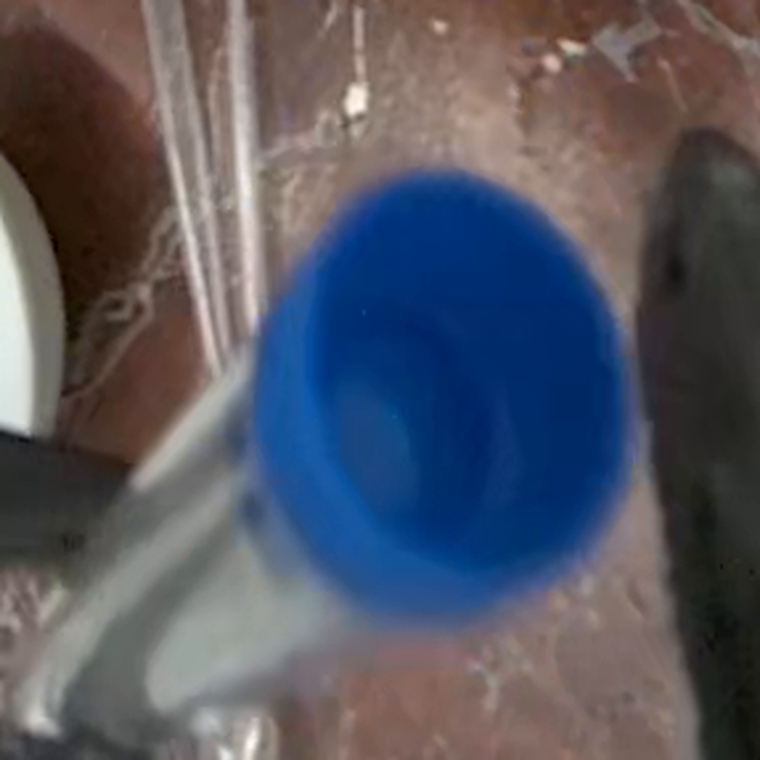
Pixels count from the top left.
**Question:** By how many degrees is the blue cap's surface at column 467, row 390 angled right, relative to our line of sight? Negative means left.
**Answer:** 10

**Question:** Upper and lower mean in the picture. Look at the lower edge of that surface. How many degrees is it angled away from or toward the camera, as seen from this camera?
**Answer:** toward by 1°

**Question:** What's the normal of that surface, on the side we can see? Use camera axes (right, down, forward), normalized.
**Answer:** x=0.13, y=-0.02, z=-0.99

